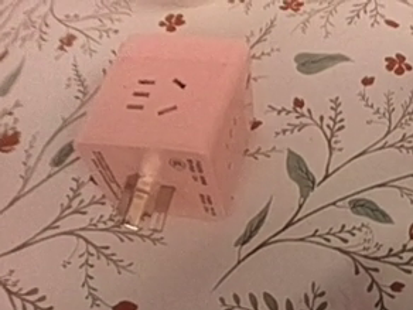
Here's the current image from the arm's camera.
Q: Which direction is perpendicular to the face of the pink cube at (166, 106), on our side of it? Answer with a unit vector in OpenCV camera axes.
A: (-0.16, -0.54, -0.83)
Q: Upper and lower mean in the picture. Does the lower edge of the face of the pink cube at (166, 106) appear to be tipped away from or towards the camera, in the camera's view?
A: Towards the camera.
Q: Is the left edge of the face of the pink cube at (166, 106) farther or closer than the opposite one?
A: Farther.
